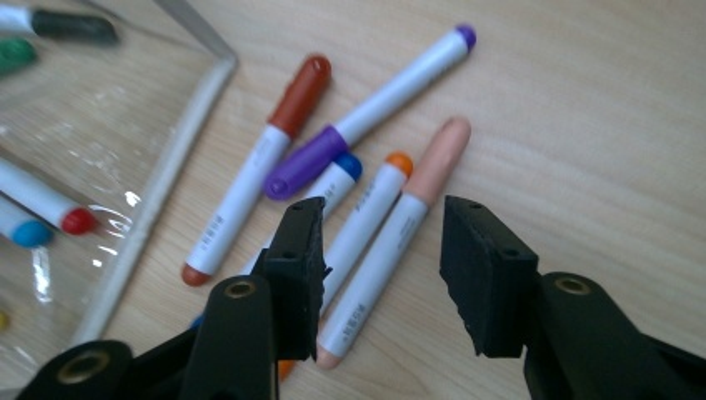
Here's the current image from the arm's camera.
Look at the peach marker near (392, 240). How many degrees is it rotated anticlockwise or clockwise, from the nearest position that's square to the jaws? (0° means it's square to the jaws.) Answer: 33° clockwise
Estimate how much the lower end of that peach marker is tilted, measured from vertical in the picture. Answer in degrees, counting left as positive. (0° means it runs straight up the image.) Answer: 30
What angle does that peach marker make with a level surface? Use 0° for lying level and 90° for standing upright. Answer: 1°
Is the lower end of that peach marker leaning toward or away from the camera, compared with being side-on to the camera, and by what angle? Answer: 3° toward the camera
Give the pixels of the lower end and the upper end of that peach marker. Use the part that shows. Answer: (319, 365) and (463, 118)
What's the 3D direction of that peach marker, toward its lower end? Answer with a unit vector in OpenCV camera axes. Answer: x=-0.51, y=0.85, z=-0.09
